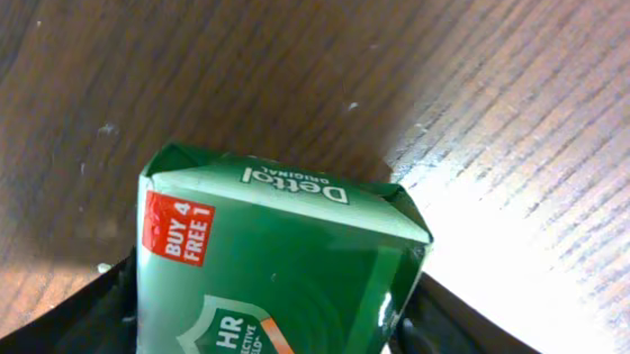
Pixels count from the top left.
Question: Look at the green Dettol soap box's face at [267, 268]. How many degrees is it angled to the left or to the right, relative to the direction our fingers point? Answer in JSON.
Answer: {"direction": "left", "degrees": 1}

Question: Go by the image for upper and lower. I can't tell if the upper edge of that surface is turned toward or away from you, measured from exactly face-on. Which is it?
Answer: toward

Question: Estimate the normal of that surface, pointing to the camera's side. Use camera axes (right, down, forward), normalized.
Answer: x=0.10, y=0.31, z=-0.95

